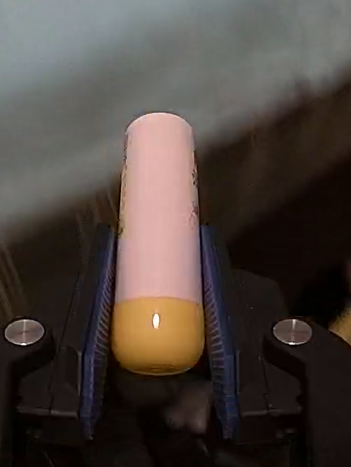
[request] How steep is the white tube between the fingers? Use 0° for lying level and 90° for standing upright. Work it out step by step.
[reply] Ends: upper (163, 113); lower (156, 376)
Axis, lower to upper (right, down, forward): (0.00, -0.82, 0.58)
Up: (0.19, -0.43, -0.88)
Result: 9°
